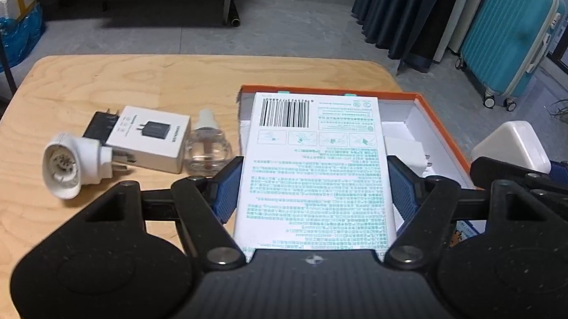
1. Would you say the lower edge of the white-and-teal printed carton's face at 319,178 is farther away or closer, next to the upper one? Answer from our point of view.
Closer
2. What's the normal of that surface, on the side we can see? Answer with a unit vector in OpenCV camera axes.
x=-0.04, y=-0.54, z=-0.84
